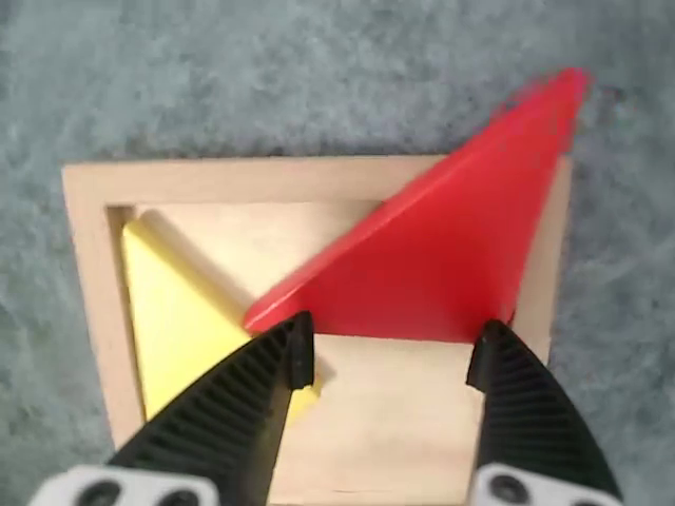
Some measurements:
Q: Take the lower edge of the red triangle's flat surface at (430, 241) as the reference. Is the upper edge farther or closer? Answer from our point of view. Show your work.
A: Normal (right, down, forward): x=-0.08, y=0.39, z=-0.92
Result: Closer.
